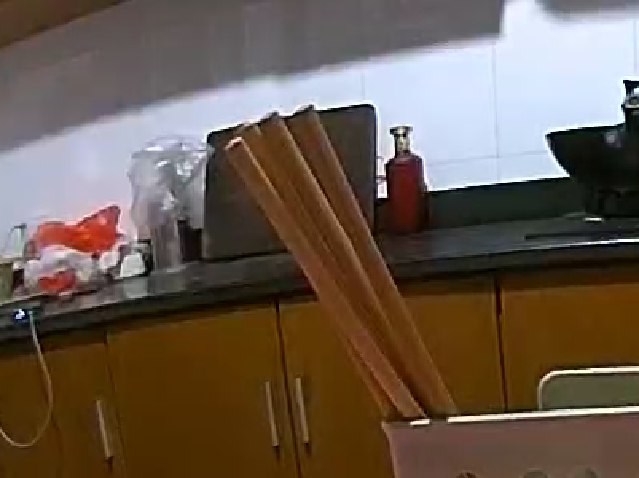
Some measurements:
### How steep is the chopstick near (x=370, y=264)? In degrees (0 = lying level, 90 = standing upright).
68°.

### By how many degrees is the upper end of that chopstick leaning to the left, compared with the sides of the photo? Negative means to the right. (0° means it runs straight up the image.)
25

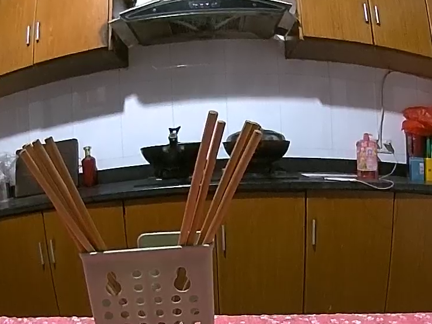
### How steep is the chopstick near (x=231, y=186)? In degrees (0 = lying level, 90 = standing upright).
60°.

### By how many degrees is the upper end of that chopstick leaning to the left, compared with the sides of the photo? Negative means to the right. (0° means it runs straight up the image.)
-25

